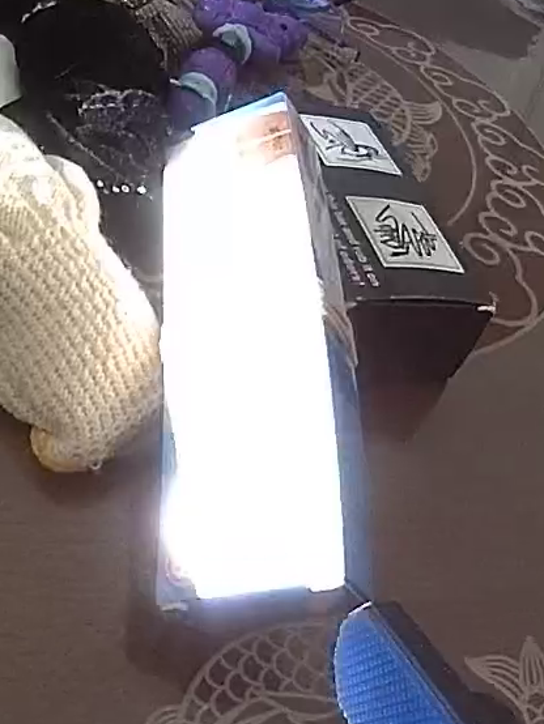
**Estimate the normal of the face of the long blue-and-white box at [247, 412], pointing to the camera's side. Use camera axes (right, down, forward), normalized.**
(-0.40, -0.47, -0.79)

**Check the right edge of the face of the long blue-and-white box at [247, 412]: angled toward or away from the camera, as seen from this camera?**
Toward

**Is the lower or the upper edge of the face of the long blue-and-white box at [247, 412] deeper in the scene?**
Upper

